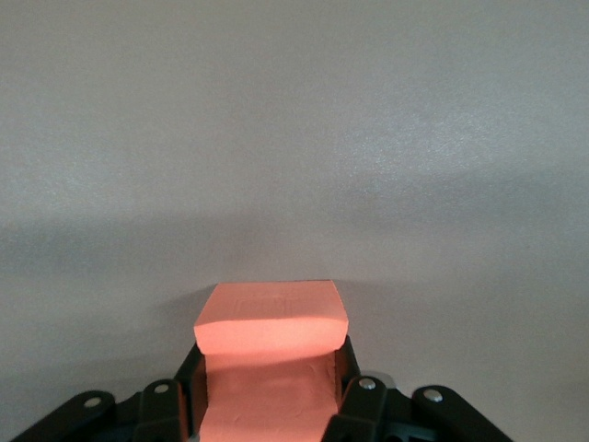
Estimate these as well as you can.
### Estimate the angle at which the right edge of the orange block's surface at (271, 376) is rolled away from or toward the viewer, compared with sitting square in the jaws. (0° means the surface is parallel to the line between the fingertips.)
2° away

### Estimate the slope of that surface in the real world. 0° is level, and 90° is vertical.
2°

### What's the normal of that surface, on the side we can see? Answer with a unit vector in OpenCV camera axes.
(0.04, 0.04, -1.00)

